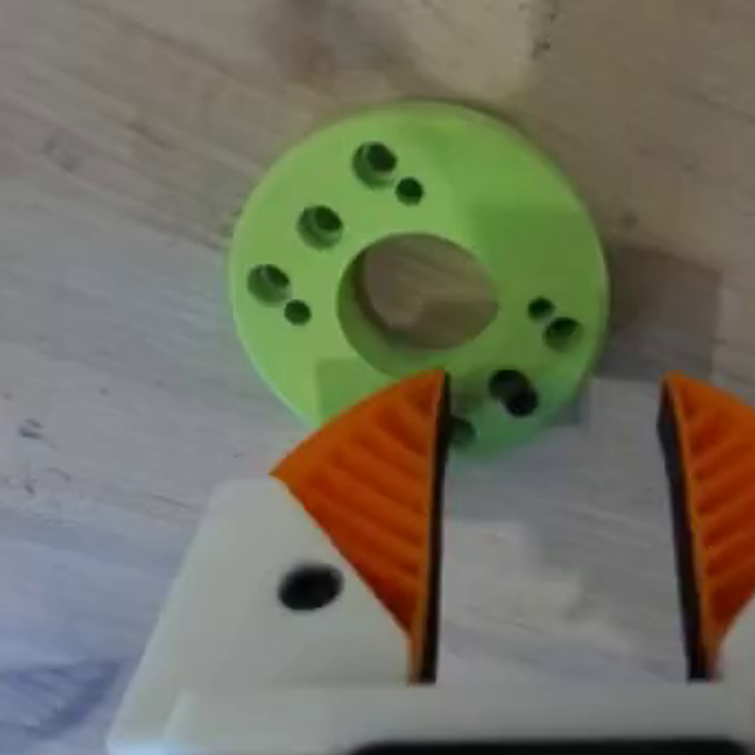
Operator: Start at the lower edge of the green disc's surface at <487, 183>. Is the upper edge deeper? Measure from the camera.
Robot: No
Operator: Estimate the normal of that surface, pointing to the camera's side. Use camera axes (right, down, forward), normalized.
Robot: x=-0.15, y=0.46, z=-0.88
